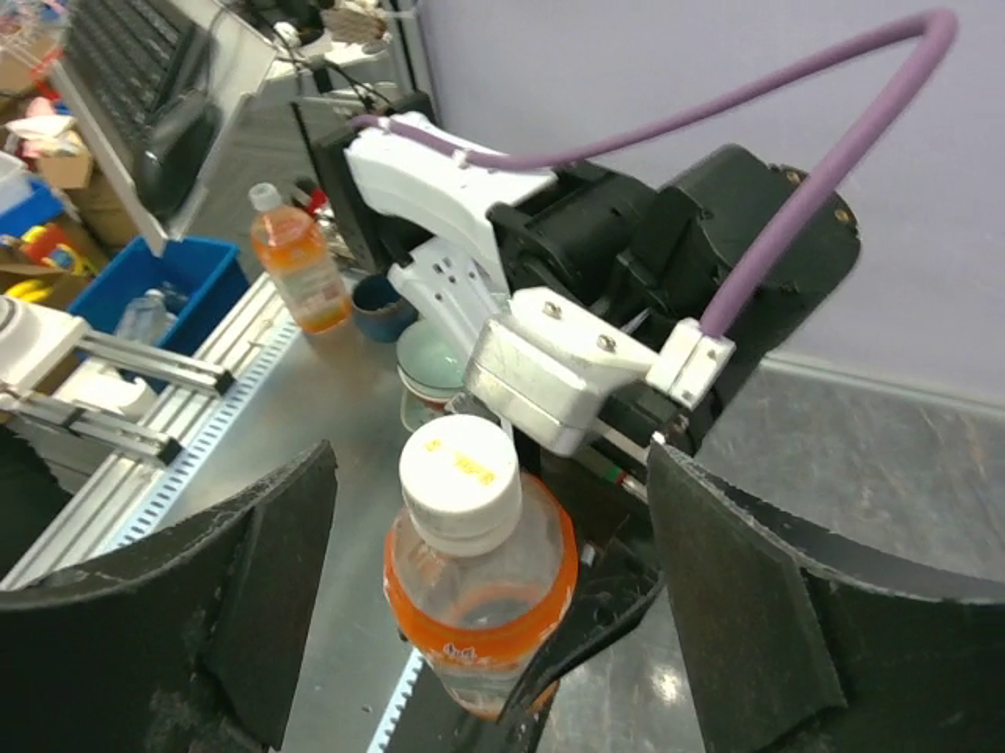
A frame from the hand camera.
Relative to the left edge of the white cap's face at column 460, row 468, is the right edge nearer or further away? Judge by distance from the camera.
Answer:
nearer
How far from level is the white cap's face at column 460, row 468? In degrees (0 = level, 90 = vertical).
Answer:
3 degrees
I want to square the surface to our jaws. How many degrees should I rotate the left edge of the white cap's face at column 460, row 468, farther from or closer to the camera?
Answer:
turn it closer to the camera by 5 degrees
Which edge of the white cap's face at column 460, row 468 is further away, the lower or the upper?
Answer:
upper
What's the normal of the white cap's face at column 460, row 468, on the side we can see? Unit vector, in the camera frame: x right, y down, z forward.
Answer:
x=-0.08, y=-0.57, z=-0.82
